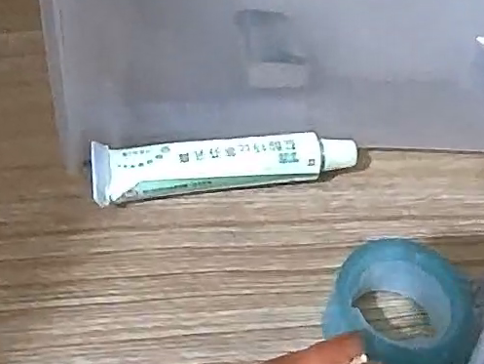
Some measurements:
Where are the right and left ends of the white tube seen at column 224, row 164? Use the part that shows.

column 357, row 153 and column 91, row 180

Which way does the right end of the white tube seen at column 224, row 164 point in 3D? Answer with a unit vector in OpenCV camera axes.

[0.99, -0.10, 0.14]

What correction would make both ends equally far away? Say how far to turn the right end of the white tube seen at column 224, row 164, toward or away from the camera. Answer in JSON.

{"turn": "toward", "degrees": 7}

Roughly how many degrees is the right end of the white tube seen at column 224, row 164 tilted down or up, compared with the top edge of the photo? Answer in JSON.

{"direction": "up", "degrees": 6}

